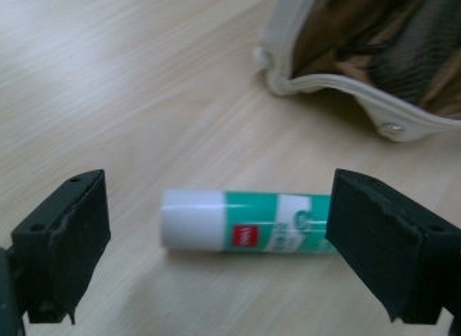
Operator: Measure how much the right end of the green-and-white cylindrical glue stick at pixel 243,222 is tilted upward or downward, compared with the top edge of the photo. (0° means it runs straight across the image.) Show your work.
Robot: Ends: right 334,226; left 161,219
Result: 2° downward
